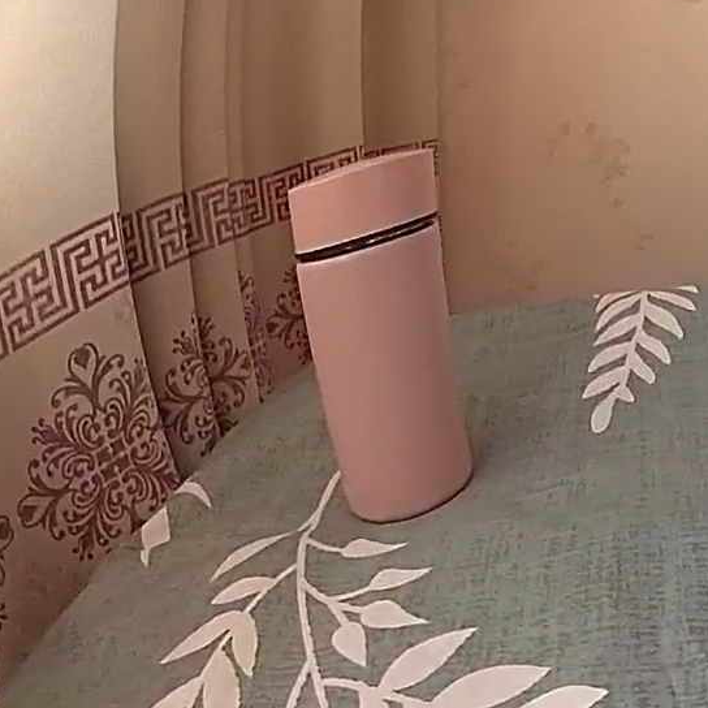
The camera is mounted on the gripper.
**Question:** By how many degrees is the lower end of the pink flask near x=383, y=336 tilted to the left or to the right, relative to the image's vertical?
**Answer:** 10 deg right

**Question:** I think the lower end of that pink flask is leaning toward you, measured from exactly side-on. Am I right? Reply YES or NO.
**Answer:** NO

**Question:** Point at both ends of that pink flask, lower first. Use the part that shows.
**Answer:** x=423, y=514 and x=359, y=158

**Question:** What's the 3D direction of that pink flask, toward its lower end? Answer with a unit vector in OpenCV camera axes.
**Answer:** [0.27, 0.93, 0.27]

